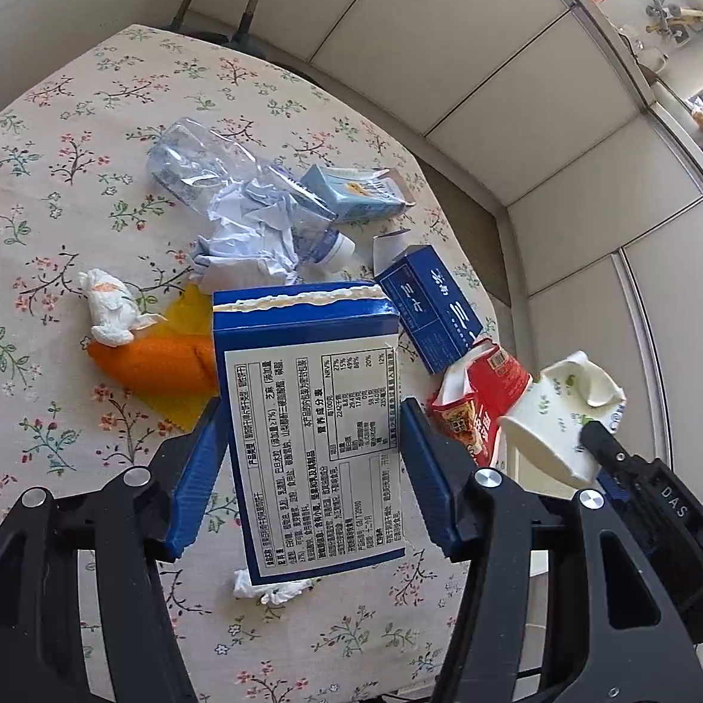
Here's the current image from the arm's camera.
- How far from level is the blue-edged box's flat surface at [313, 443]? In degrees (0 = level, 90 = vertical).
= 25 degrees
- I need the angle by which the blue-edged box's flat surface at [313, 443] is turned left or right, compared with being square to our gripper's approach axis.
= right by 17 degrees
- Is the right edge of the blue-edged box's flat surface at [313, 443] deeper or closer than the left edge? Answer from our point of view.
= deeper
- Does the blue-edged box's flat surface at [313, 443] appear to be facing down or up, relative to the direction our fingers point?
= up
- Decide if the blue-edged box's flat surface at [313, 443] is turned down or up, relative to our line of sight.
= down
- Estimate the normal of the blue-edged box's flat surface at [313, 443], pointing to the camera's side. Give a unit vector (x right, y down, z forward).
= (0.39, 0.09, -0.92)
